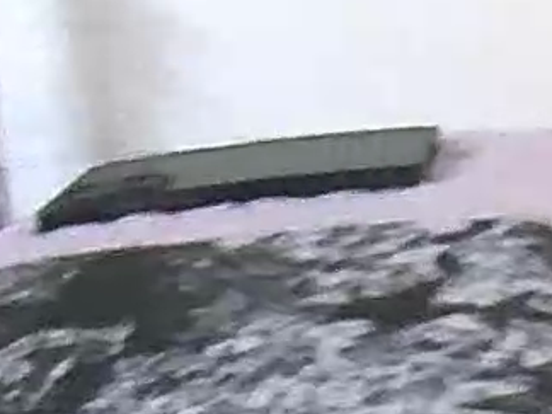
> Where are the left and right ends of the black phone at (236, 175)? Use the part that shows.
(33, 209) and (442, 157)
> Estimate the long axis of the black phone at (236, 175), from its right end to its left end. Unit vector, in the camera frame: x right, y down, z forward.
(-0.95, 0.06, 0.30)
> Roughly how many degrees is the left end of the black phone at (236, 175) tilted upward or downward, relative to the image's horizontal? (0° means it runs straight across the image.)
7 degrees downward
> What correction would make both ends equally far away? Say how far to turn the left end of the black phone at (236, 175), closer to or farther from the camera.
turn it 20 degrees closer to the camera
